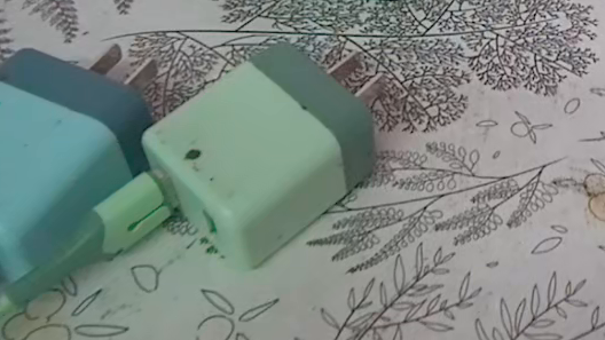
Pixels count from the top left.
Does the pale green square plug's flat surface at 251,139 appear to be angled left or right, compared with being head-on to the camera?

left

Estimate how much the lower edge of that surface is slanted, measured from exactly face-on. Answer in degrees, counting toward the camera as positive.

38

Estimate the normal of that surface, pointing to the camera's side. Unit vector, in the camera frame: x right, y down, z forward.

x=-0.14, y=-0.58, z=-0.80

